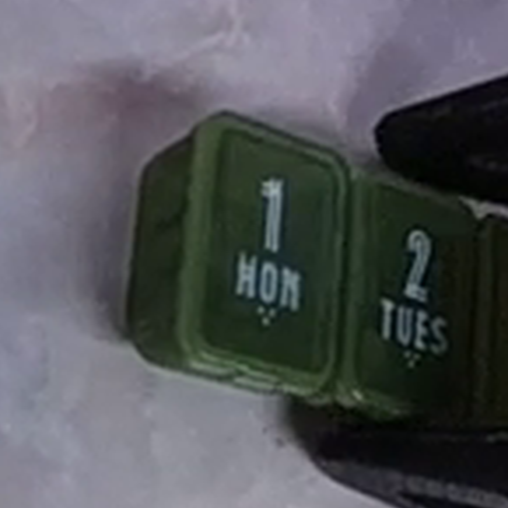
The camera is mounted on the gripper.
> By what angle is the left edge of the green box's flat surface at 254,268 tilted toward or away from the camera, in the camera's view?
34° toward the camera
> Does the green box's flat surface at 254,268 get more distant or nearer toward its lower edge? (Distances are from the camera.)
nearer
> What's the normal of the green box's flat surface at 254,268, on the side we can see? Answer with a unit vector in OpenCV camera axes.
[0.55, -0.17, -0.82]
